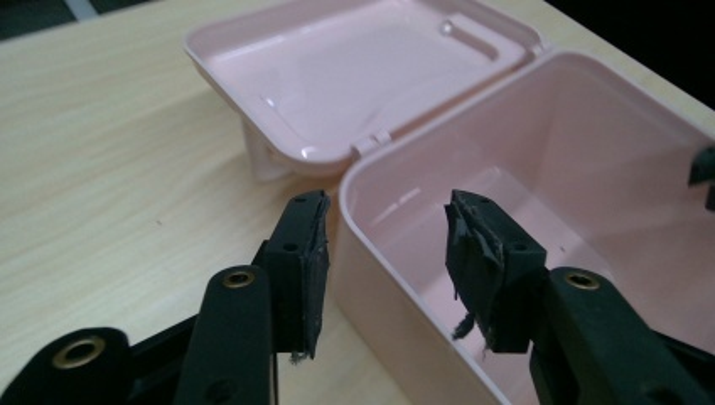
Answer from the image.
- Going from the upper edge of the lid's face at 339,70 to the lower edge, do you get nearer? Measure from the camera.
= Yes.
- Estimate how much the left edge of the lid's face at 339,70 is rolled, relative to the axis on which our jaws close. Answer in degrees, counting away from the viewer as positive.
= -6
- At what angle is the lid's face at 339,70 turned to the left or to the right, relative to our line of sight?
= To the right by 6°.
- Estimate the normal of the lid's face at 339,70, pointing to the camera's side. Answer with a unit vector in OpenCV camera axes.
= (0.10, -0.56, -0.82)
